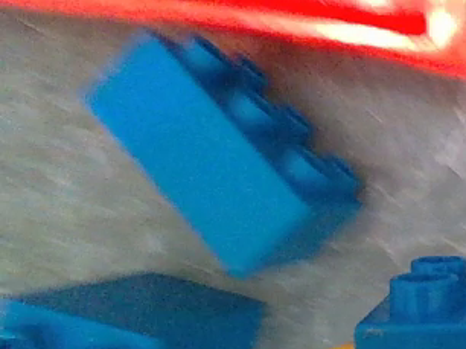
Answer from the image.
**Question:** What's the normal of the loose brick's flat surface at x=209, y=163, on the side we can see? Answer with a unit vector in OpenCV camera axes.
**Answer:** (-0.49, -0.04, -0.87)

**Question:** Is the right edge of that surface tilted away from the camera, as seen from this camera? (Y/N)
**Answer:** N

